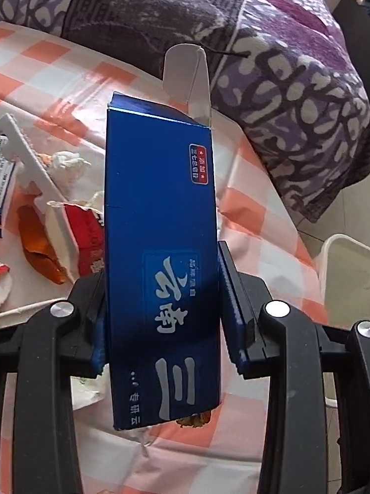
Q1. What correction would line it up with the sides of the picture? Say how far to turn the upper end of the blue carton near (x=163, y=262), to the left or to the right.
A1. Turn it 1° right

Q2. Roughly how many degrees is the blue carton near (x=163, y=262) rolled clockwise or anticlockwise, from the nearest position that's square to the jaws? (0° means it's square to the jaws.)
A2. 1° anticlockwise

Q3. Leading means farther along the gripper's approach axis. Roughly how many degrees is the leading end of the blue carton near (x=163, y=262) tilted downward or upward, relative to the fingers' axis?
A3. 59° up

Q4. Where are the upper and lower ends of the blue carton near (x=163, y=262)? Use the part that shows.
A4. (x=162, y=92) and (x=166, y=430)

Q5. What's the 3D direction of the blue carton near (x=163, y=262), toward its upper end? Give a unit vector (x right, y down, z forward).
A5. x=-0.02, y=-1.00, z=0.04

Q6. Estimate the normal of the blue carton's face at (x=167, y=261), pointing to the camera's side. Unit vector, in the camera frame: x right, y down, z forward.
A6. x=0.47, y=-0.05, z=-0.88

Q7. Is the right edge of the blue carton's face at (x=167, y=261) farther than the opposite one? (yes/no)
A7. Yes

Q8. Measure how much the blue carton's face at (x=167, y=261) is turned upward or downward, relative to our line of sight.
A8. 0°

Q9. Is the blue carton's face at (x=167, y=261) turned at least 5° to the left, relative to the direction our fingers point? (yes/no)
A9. No

